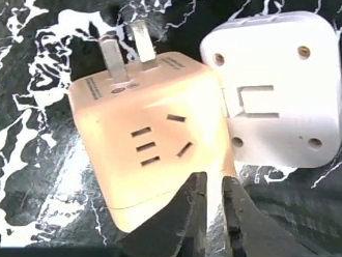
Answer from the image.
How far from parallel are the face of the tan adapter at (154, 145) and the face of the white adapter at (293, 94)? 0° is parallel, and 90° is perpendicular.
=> 49°
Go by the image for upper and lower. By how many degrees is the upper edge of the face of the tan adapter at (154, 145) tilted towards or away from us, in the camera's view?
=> 16° towards us
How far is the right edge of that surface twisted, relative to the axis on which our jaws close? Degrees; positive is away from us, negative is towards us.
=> 21
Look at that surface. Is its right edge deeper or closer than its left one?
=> deeper
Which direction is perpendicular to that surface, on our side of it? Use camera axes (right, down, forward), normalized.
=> x=0.25, y=0.23, z=-0.94
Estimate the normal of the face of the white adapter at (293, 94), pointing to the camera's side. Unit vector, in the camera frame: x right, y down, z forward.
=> x=-0.52, y=0.45, z=-0.73
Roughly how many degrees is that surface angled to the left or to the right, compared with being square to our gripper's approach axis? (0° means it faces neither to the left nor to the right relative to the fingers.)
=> 26° to the left
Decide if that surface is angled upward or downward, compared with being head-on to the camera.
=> downward
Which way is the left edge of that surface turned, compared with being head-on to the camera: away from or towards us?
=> away from us
